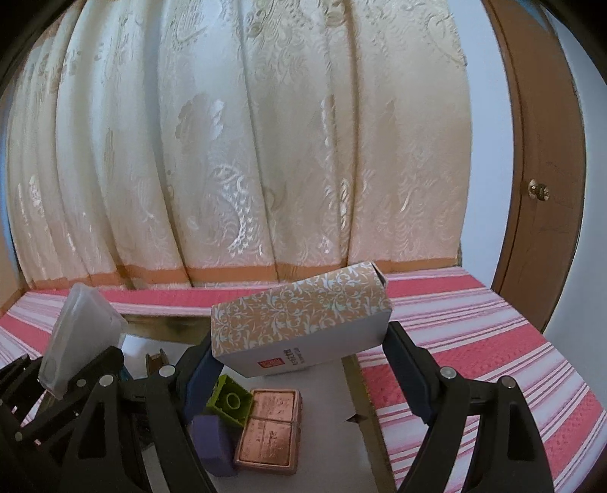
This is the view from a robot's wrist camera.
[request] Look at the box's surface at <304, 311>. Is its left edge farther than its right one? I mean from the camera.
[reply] yep
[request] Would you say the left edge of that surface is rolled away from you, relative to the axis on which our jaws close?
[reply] yep
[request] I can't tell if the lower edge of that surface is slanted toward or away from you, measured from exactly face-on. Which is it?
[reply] toward
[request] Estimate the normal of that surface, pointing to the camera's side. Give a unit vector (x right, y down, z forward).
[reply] x=-0.17, y=-0.64, z=-0.75
